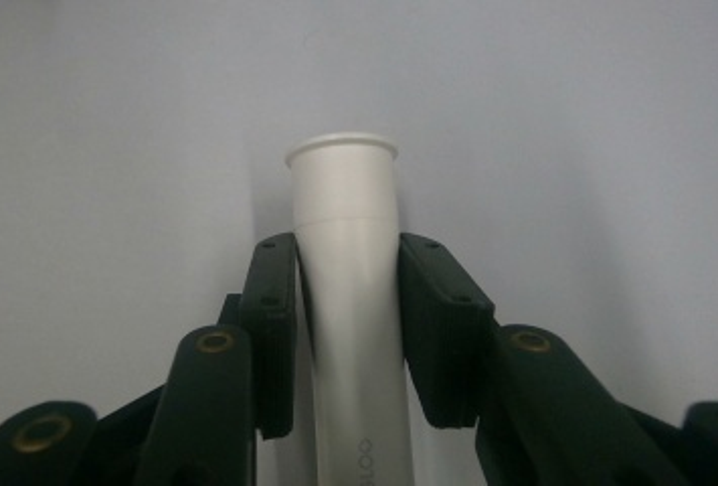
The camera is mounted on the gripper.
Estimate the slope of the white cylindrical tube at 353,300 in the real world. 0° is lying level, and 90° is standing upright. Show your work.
Ends: upper 339,134; lower 367,485
Axis, lower to upper (right, down, forward): x=-0.08, y=-0.98, z=0.16
Up: x=0.17, y=-0.27, z=-0.95
Result: 6°.
